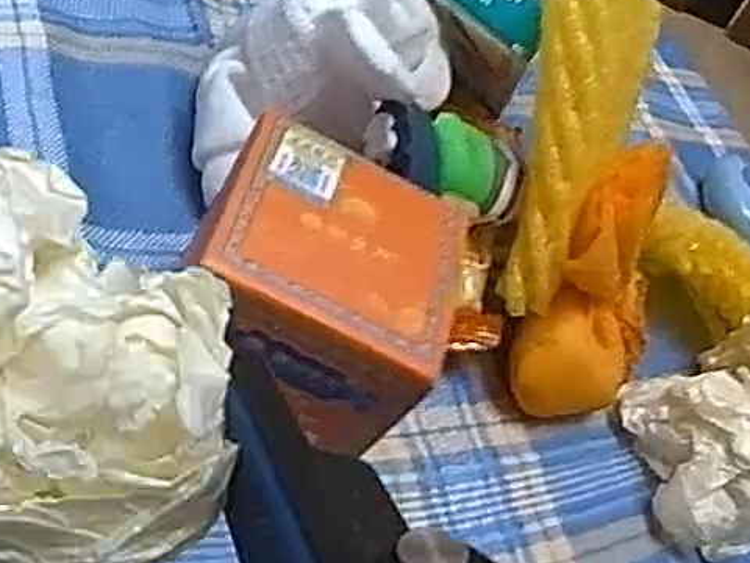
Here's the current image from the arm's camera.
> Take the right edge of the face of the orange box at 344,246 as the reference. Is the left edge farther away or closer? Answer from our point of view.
closer
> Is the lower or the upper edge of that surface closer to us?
lower
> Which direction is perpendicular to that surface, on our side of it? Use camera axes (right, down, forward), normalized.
(0.46, -0.55, -0.70)
